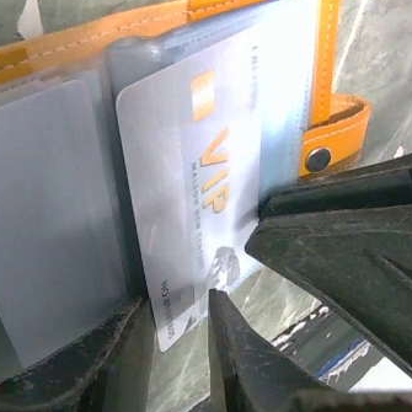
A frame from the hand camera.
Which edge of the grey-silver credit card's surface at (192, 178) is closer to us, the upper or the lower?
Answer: Upper
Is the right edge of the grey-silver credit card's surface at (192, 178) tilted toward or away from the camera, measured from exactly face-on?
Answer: Away
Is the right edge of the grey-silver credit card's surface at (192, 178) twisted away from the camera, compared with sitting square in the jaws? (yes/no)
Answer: Yes
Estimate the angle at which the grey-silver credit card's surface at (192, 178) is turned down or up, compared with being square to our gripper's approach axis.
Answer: 13 deg up
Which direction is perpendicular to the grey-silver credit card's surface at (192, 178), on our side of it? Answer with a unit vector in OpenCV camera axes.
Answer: [0.69, 0.39, -0.62]
